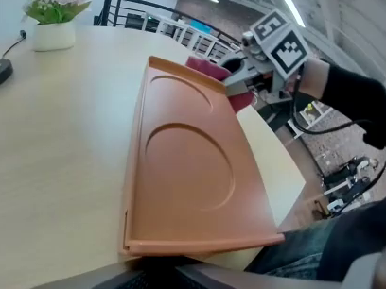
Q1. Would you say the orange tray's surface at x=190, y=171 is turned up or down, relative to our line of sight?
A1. up

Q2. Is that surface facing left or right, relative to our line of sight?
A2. right

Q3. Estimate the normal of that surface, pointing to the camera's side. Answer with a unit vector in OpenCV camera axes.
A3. x=0.49, y=-0.61, z=-0.63

